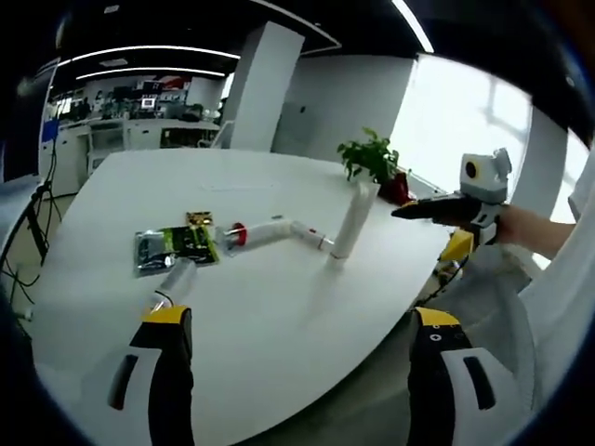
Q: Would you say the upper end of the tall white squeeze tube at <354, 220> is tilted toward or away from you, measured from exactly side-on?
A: Toward me.
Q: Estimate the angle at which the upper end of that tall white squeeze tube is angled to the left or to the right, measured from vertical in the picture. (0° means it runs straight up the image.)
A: To the right by 22 deg.
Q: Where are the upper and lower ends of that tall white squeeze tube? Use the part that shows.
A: <369, 180> and <337, 260>
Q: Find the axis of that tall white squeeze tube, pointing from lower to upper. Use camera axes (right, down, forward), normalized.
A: (0.24, -0.86, -0.45)
